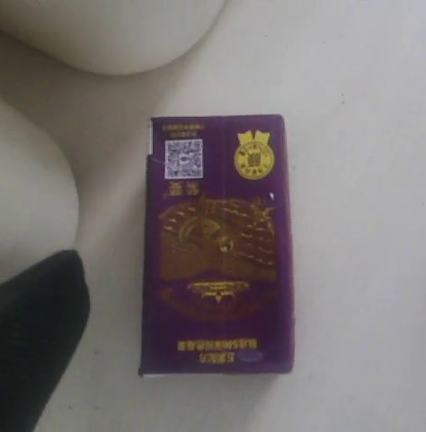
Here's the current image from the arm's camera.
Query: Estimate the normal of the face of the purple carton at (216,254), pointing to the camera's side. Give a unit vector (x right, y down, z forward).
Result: x=-0.16, y=-0.08, z=-0.98
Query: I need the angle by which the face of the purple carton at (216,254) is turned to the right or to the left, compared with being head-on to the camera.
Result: To the left by 9 degrees.
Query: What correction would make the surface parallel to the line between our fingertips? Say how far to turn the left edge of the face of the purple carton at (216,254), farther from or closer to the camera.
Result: Turn it closer to the camera by 3 degrees.
